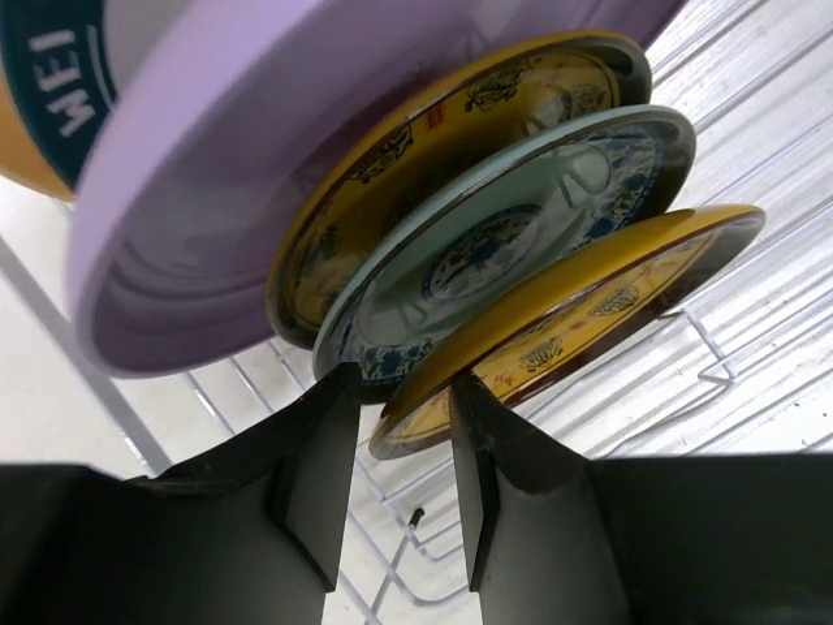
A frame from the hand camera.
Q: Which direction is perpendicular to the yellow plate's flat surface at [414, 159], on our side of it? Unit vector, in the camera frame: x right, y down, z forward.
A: x=0.52, y=0.78, z=-0.36
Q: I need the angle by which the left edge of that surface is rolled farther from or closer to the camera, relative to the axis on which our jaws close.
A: 31° closer to the camera
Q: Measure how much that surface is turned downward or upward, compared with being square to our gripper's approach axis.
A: 16° downward
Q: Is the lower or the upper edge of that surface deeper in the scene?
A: The lower edge
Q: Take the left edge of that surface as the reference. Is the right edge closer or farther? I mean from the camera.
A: Farther
